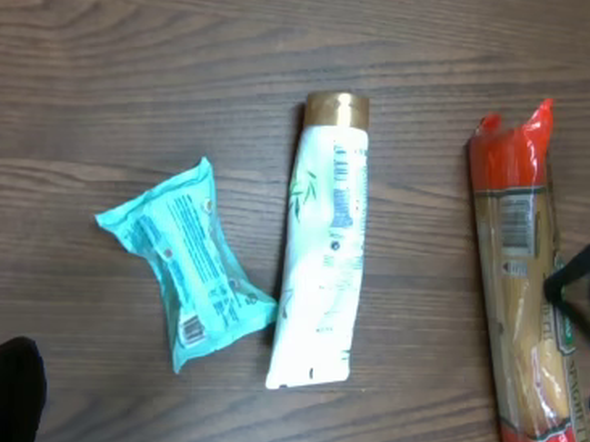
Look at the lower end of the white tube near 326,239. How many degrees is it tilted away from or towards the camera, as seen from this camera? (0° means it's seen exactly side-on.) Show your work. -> Ends: lower 308,393; upper 343,93
Axis, upper to lower (right, down, forward): x=-0.12, y=0.99, z=0.05
Result: 5 degrees away
